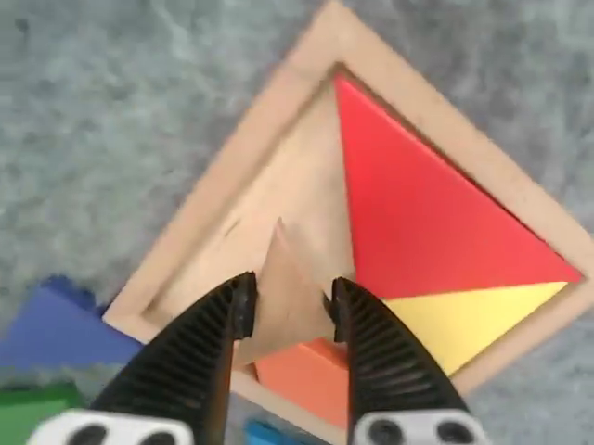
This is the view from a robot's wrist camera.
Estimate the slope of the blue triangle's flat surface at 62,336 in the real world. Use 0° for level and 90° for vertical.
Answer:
3 degrees
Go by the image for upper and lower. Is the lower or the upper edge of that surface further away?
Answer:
the lower edge
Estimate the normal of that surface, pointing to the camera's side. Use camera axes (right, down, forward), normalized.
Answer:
(0.02, 0.47, -0.88)
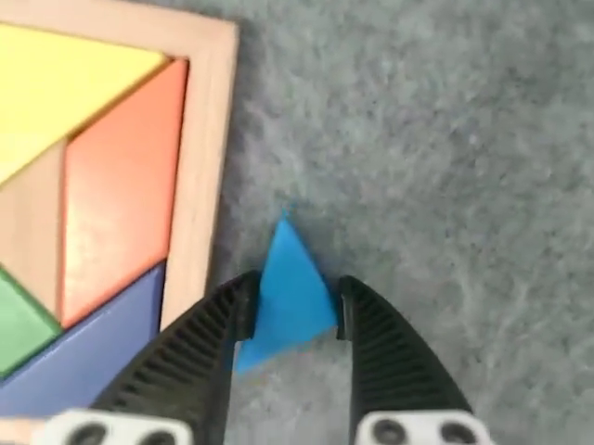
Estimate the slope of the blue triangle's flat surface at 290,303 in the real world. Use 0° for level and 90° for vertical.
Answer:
9 degrees
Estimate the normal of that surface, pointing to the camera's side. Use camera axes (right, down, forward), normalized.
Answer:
(-0.08, 0.15, -0.98)
